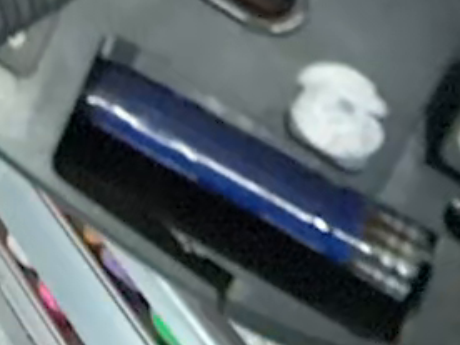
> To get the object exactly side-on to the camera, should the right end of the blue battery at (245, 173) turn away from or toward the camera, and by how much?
turn it toward the camera by 6°
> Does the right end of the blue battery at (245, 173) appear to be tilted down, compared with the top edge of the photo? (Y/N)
Y
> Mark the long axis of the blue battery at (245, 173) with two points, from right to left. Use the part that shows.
(425, 273) and (85, 84)
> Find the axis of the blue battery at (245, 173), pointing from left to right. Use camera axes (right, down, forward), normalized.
(0.91, 0.42, 0.09)
